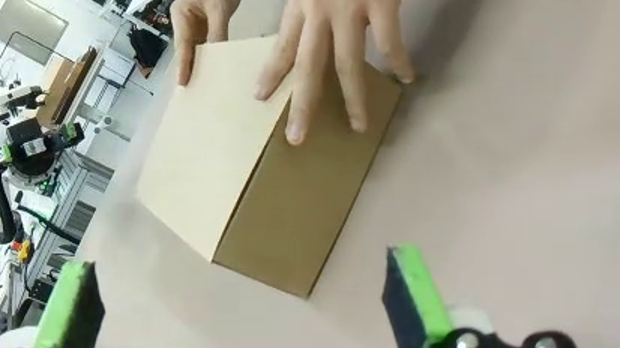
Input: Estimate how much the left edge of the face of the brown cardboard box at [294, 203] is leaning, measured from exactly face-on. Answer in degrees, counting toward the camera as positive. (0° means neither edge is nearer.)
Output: 23
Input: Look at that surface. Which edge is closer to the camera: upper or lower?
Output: Upper
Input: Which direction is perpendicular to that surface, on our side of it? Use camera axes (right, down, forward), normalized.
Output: x=0.42, y=0.14, z=-0.90
